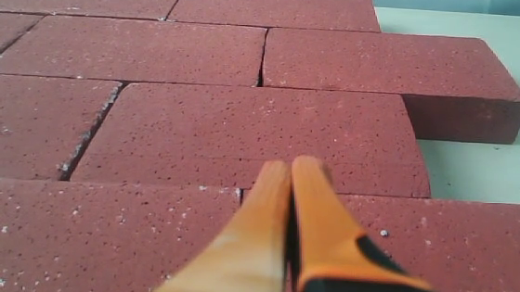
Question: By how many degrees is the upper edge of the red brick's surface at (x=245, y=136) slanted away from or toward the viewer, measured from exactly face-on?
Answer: Away by 49°

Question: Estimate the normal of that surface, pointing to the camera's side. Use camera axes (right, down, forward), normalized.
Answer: (0.01, -0.75, -0.67)

